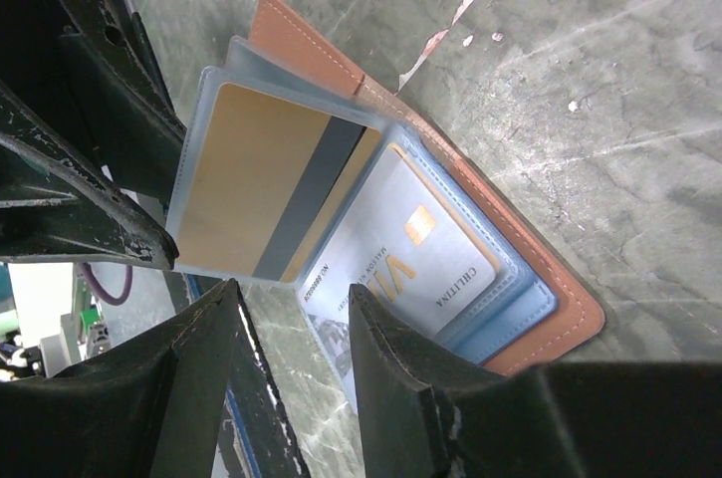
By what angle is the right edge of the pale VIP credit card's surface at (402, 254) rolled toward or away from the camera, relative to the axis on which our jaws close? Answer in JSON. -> {"direction": "toward", "degrees": 53}
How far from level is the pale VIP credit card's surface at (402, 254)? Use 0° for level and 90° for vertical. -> 2 degrees
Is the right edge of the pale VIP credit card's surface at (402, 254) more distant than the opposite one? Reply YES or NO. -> NO
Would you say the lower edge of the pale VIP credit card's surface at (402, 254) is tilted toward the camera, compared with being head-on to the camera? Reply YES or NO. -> NO
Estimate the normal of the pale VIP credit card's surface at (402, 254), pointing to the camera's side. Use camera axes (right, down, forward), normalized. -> [-0.73, 0.12, -0.68]
